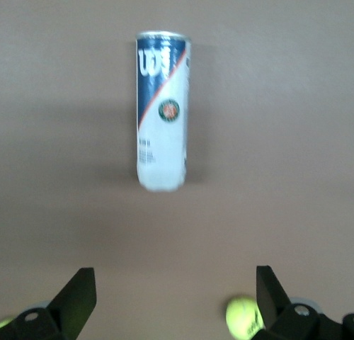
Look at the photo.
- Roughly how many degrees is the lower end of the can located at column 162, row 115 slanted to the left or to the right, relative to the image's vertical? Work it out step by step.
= Ends: lower column 161, row 190; upper column 164, row 31
Result: Left by 1°.
